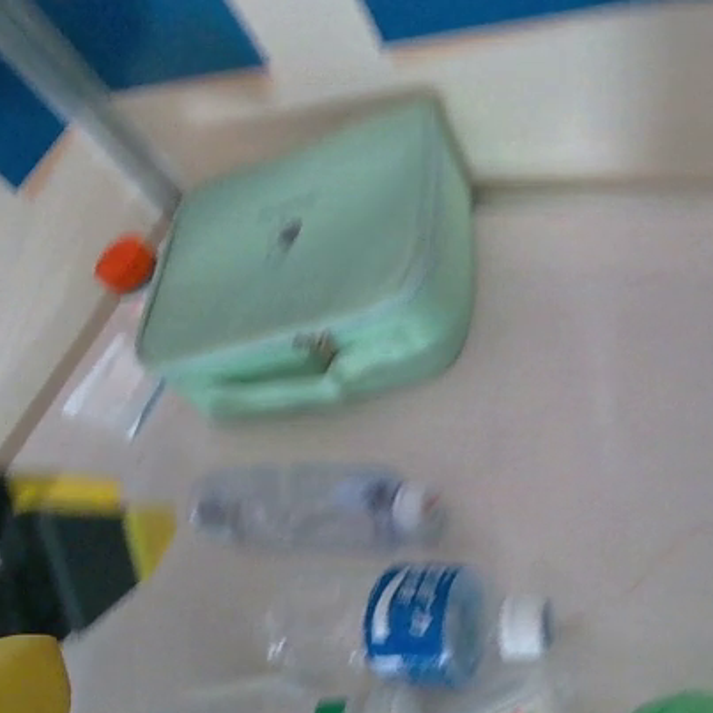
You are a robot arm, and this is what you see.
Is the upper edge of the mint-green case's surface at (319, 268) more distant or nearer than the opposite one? More distant.
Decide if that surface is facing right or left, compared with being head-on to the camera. Left.
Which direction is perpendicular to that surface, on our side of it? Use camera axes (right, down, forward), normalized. [-0.47, -0.56, -0.68]
